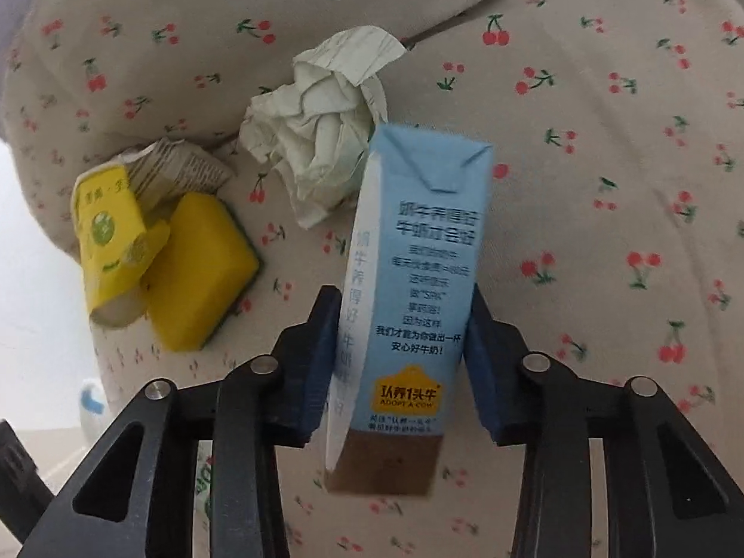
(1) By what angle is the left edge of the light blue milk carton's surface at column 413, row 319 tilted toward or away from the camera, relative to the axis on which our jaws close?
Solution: 5 degrees toward the camera
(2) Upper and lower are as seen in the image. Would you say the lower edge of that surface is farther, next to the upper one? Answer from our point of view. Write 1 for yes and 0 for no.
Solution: 1
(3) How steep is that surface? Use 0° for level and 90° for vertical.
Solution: 27 degrees
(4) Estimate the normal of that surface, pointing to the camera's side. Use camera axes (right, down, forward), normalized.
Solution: [0.01, 0.10, -1.00]
